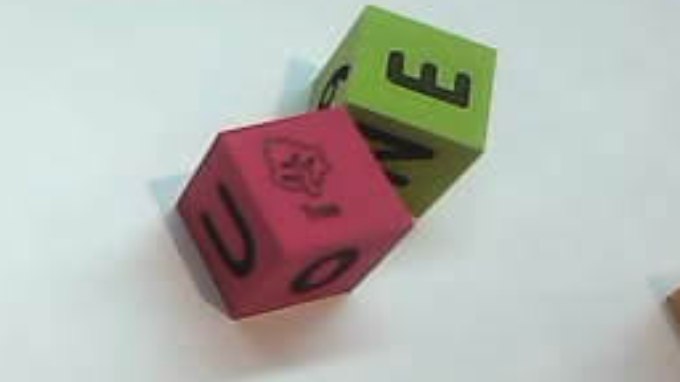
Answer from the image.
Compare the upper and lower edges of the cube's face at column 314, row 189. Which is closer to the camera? The lower edge
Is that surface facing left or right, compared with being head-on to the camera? Right
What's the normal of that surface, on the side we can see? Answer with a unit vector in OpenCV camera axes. x=0.40, y=-0.50, z=-0.77
